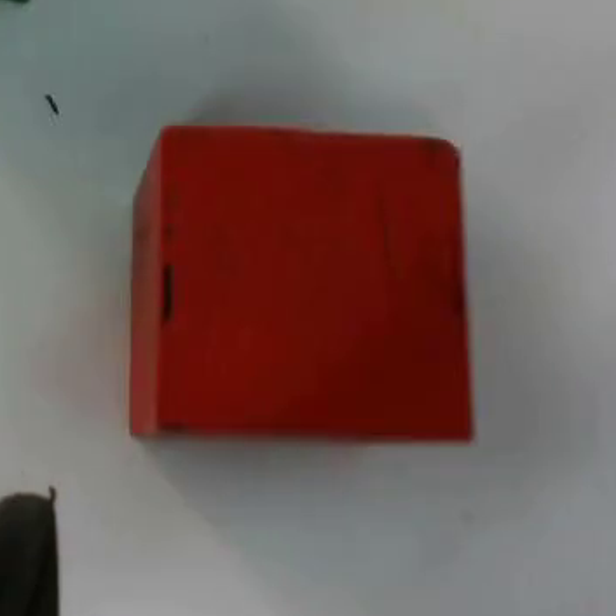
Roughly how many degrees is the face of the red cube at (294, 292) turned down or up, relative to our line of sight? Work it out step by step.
Normal (right, down, forward): x=0.25, y=-0.20, z=-0.95
Result: Up by 13 degrees

